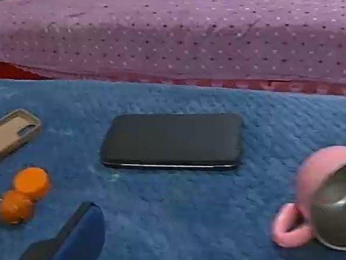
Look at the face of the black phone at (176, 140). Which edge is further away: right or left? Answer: The left edge
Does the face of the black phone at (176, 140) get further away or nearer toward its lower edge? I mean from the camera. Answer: Nearer
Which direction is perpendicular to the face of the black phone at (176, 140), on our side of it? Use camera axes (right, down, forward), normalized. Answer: x=-0.14, y=-0.75, z=-0.65
